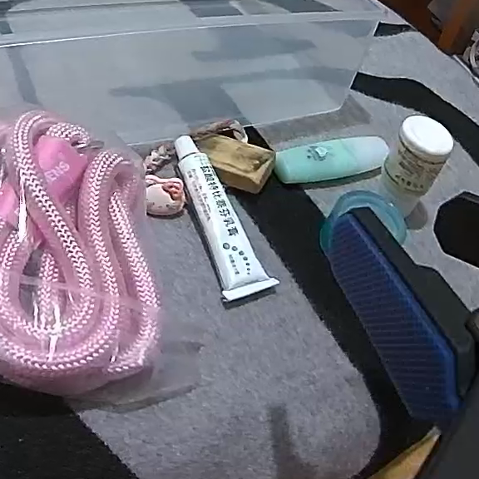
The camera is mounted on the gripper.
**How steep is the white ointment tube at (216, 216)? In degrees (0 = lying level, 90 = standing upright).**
10°

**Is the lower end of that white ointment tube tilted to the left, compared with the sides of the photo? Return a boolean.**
False

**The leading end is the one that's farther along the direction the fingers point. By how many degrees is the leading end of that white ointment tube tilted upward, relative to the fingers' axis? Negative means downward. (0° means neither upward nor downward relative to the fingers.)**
31

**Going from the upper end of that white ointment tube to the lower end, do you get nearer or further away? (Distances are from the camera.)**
Nearer

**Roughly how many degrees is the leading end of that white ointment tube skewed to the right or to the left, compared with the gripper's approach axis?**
Left by 18°

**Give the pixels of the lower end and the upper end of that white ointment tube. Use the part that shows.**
(250, 296) and (182, 136)

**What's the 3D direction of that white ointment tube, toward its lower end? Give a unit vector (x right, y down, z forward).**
[0.39, 0.87, -0.31]

